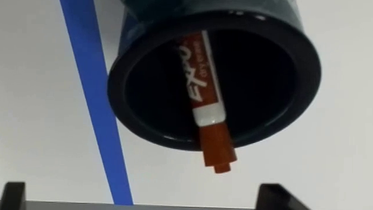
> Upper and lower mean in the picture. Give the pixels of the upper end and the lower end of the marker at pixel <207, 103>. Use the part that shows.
<191, 34> and <223, 172>
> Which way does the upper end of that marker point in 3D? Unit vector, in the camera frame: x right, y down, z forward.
x=-0.24, y=-0.97, z=-0.01
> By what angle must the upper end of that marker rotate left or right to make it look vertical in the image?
turn it 13° right
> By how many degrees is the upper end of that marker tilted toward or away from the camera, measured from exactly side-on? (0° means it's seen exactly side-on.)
1° toward
